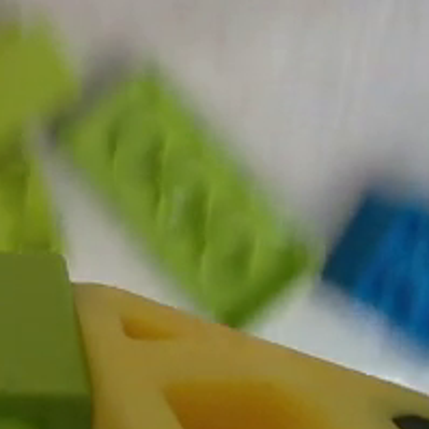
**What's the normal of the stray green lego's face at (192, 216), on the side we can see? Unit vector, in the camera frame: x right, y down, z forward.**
[0.32, 0.19, -0.93]

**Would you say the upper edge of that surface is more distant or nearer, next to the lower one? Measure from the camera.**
nearer

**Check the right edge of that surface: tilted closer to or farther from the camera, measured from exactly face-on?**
farther

